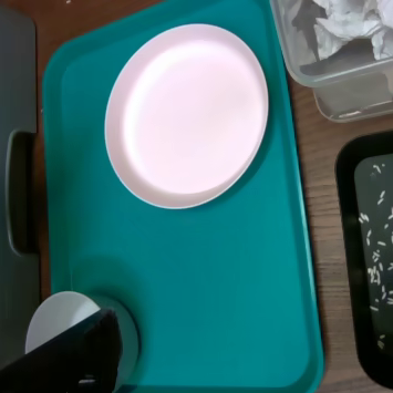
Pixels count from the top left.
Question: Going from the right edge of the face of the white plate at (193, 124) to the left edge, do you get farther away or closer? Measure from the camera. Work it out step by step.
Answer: Normal (right, down, forward): [-0.49, -0.07, -0.87]
Result: Farther away

